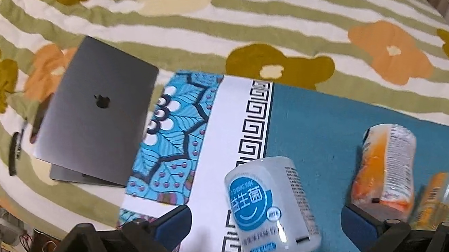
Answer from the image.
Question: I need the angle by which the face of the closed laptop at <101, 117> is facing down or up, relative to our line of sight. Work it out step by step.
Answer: Normal (right, down, forward): (0.64, -0.36, -0.67)
Result: up by 25°

